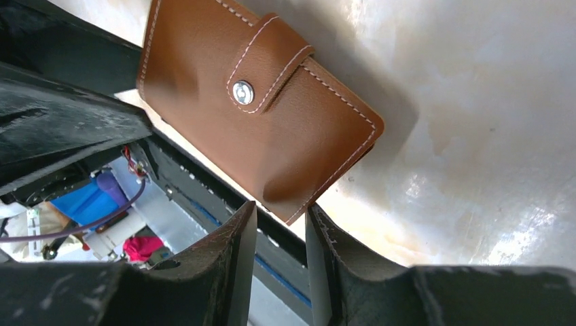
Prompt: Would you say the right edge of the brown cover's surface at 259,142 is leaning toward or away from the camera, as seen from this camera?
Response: Toward.

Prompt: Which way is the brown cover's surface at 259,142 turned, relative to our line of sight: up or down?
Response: Down.

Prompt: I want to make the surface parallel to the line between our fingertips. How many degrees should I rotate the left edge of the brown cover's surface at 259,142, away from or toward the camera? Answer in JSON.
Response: {"turn": "toward", "degrees": 27}

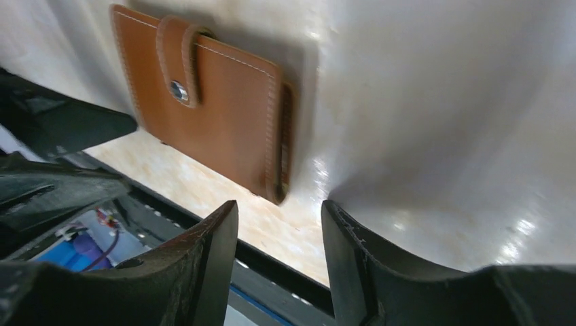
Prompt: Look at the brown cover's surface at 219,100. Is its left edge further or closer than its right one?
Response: Further.

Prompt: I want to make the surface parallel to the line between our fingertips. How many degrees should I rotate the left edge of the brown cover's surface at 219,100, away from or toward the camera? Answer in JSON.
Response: {"turn": "toward", "degrees": 35}

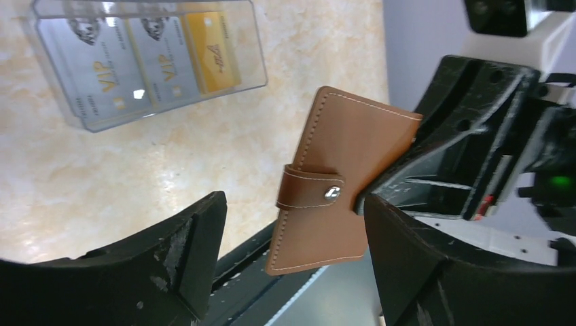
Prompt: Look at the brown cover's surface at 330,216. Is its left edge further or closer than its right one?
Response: Closer.

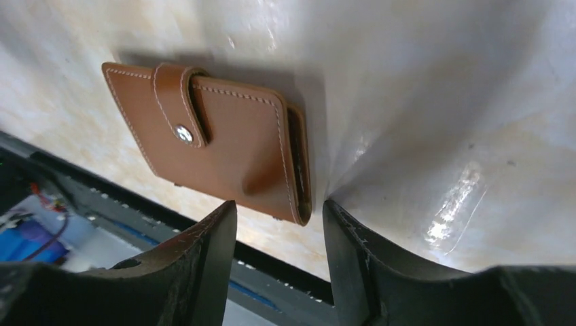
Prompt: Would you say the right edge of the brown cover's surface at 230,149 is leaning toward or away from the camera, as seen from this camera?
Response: Toward.

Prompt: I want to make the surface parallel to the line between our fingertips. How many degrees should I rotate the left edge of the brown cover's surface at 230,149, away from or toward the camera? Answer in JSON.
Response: {"turn": "toward", "degrees": 26}

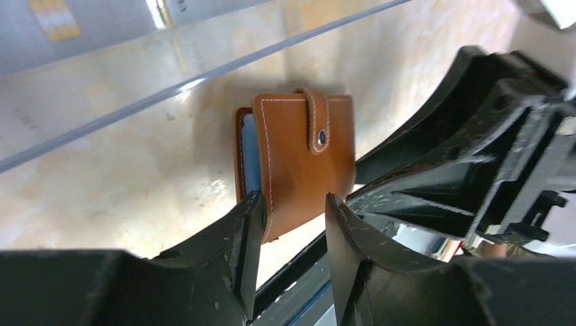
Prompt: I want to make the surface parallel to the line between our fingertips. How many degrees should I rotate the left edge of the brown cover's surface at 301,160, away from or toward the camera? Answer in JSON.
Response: {"turn": "away", "degrees": 51}

